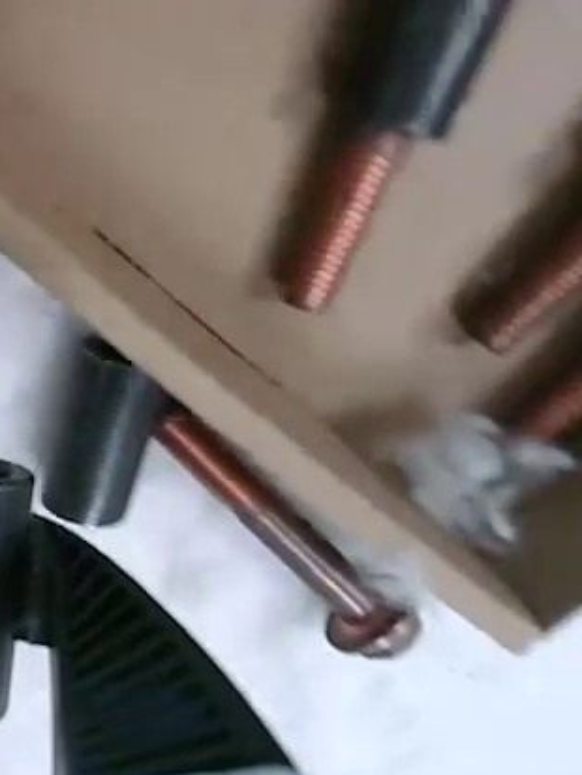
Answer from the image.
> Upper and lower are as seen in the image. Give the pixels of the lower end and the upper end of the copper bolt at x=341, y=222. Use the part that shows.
x=302, y=309 and x=382, y=128
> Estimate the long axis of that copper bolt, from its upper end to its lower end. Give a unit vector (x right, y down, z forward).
x=-0.38, y=0.90, z=0.20
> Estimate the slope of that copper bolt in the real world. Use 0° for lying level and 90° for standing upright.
0°
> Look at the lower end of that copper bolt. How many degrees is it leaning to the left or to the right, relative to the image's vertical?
24° to the left
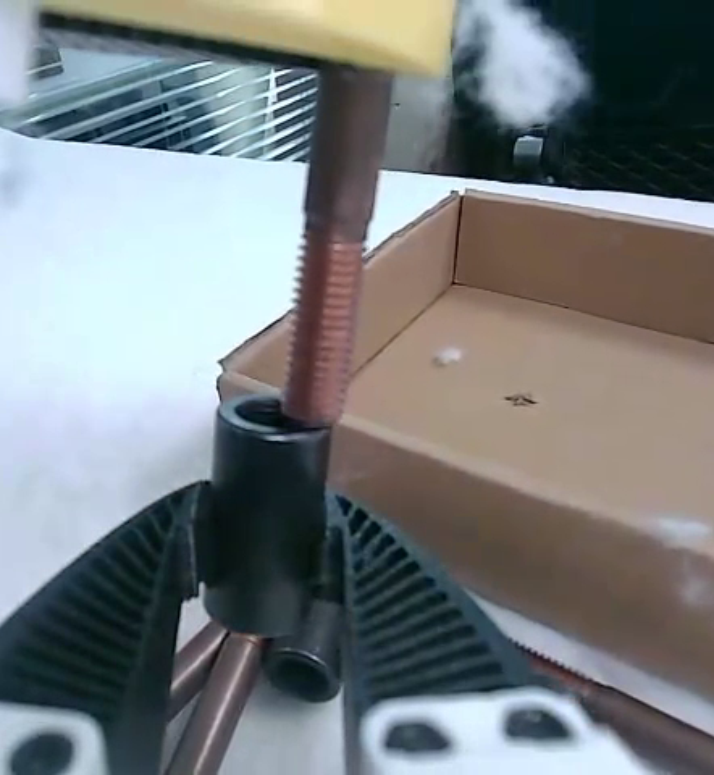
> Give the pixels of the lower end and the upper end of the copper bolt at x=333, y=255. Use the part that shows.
x=314, y=426 and x=354, y=67
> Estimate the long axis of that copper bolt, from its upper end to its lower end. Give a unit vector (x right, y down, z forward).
x=-0.12, y=0.93, z=0.34
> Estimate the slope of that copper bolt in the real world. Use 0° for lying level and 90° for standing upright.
72°
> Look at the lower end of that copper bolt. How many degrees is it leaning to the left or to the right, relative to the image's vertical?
6° to the left
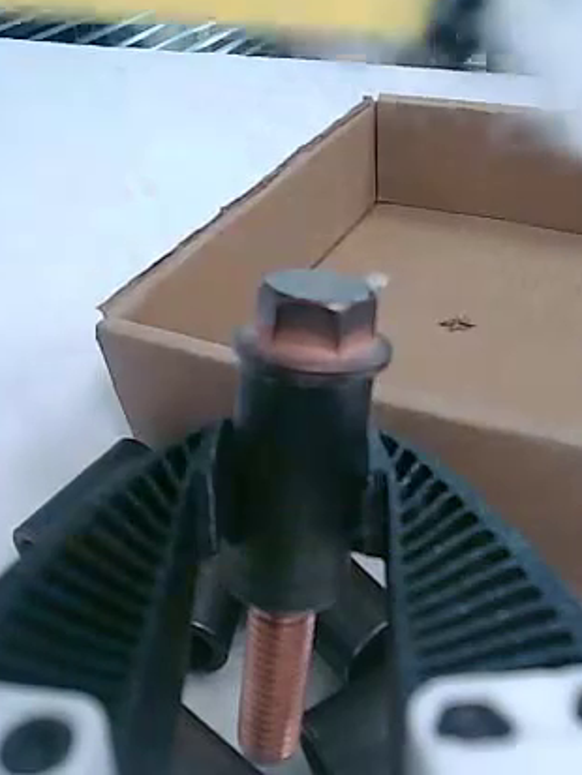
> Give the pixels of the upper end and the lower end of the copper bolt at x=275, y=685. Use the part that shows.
x=284, y=610 and x=266, y=765
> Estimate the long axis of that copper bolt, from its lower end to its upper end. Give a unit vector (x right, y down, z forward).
x=0.09, y=-0.85, z=-0.52
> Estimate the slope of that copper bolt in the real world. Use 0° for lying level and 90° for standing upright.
77°
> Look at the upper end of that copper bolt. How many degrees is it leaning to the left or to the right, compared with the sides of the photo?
6° to the right
